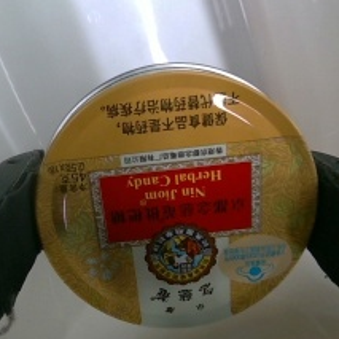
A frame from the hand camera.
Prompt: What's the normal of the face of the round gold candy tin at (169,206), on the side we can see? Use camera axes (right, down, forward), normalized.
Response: [0.12, 0.29, -0.95]

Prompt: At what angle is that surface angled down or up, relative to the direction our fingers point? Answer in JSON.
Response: {"direction": "up", "degrees": 4}

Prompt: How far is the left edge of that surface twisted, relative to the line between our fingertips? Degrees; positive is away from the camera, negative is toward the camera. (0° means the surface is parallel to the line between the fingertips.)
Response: -2

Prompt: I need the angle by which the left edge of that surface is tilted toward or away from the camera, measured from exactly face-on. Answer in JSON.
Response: {"direction": "toward", "degrees": 7}

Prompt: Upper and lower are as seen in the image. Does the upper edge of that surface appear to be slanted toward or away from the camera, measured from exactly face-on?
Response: Toward.

